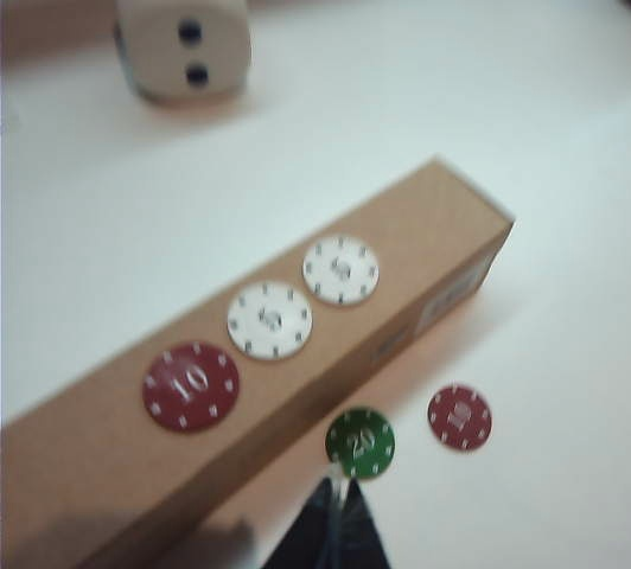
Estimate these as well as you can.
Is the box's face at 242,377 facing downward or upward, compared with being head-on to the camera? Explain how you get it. Normal (right, down, forward): (0.07, -0.50, -0.86)
Result: Up
